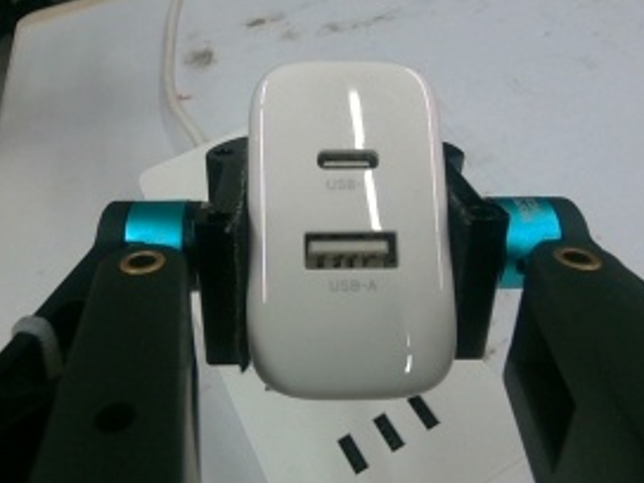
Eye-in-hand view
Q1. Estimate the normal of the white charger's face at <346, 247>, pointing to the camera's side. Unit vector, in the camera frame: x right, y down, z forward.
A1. [0.02, -0.15, -0.99]

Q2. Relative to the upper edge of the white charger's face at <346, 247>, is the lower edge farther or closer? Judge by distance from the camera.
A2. Closer.

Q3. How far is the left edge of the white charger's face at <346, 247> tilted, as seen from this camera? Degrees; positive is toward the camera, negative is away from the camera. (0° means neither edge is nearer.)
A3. 4

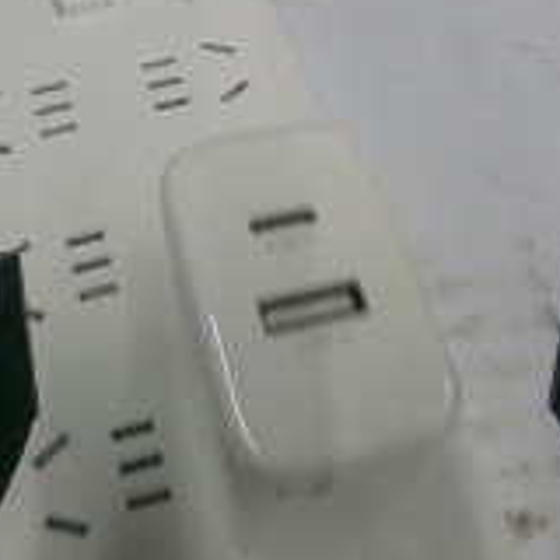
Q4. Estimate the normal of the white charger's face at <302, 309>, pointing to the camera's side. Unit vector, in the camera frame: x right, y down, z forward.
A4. [0.01, -0.50, -0.87]

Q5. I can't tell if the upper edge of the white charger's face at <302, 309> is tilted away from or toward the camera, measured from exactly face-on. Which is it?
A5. Away.

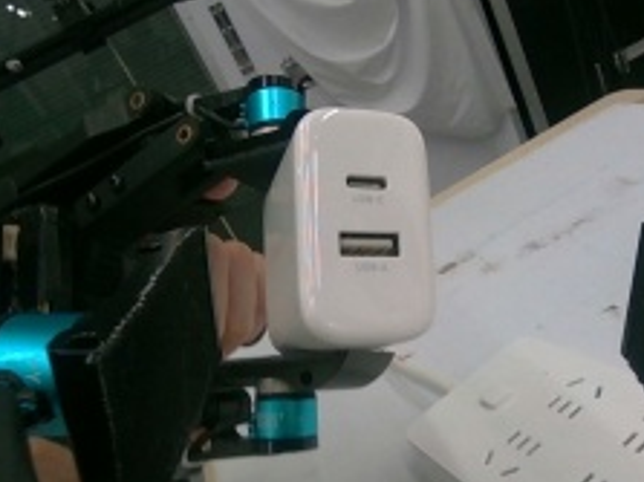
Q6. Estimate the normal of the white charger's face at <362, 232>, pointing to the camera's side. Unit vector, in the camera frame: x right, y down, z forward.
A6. [0.19, -0.26, -0.95]

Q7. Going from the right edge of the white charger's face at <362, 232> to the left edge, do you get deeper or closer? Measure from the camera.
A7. Closer.

